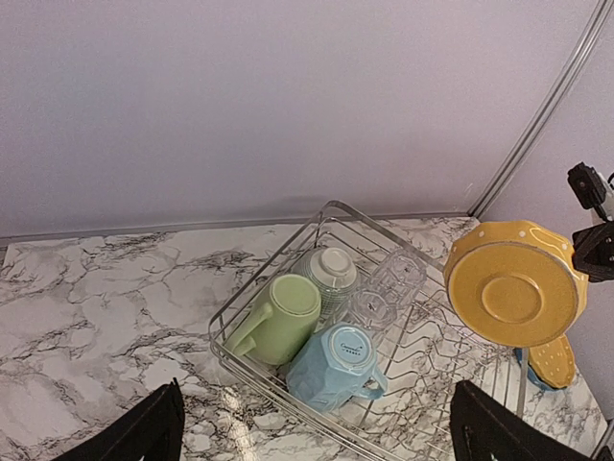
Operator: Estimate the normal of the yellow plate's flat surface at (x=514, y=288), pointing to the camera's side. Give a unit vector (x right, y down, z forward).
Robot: x=-0.61, y=0.44, z=-0.66
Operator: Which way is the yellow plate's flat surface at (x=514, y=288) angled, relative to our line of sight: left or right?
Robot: Left
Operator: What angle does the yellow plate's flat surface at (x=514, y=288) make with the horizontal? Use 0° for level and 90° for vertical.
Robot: 88 degrees
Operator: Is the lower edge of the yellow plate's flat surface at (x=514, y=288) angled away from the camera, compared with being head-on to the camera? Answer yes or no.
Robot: Yes
